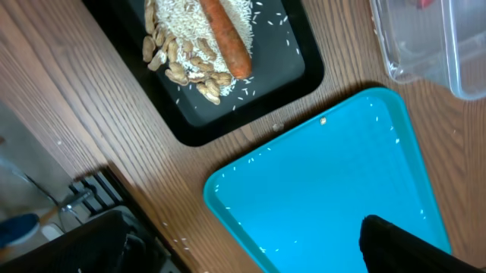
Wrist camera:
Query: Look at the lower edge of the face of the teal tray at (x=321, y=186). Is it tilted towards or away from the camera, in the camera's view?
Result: Away
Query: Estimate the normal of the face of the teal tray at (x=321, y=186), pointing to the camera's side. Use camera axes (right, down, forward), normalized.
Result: [0.06, 0.42, -0.91]
